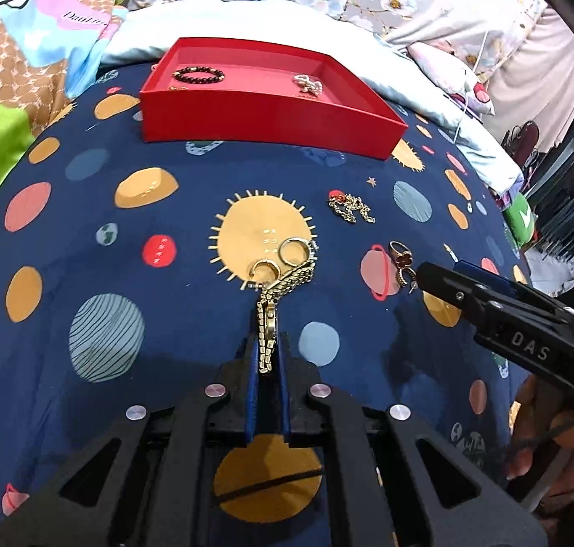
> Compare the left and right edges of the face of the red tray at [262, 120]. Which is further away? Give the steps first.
Normal (right, down, forward): [0.18, 0.90, -0.40]
Result: Right.
